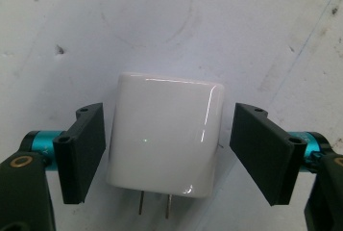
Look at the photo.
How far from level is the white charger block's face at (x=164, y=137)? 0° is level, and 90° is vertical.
1 degree
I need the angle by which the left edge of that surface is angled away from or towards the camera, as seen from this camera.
3 degrees towards
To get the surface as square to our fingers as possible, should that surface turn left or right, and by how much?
Turn it 1 degree right
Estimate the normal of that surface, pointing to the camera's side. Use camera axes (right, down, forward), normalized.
x=0.08, y=0.00, z=-1.00
